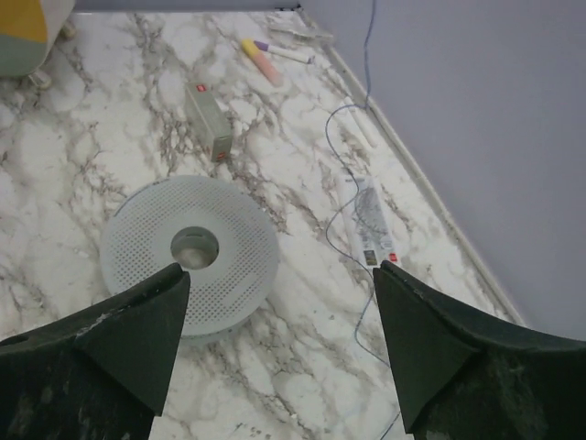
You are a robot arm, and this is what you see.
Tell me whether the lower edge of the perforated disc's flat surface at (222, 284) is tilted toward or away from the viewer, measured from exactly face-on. Toward the viewer
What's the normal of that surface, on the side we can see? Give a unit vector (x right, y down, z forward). x=0.29, y=-0.47, z=-0.83
